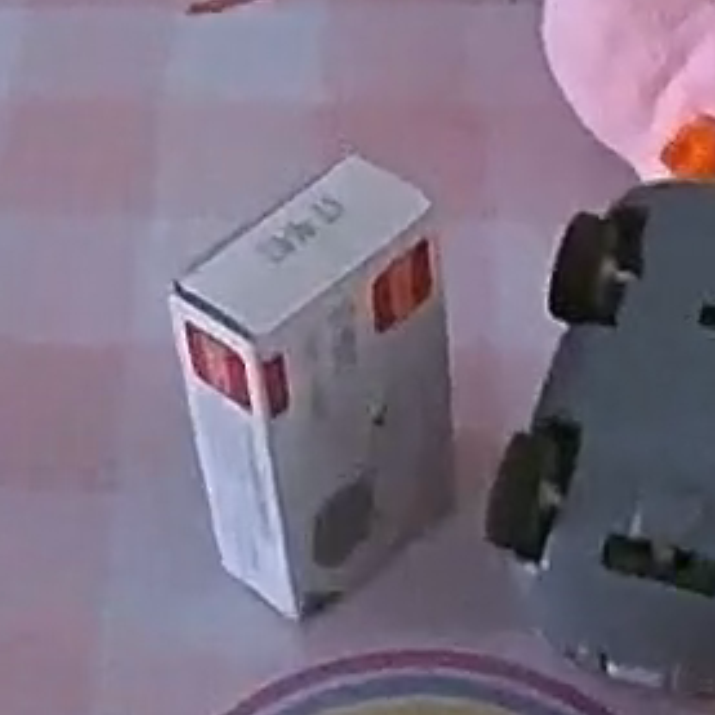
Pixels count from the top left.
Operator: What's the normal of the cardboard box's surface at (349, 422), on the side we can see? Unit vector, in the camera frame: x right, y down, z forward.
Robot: x=0.66, y=0.50, z=-0.56
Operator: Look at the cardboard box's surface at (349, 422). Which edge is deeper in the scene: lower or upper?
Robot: Lower
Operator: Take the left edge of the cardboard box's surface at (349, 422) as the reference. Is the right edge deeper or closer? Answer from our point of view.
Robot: Deeper
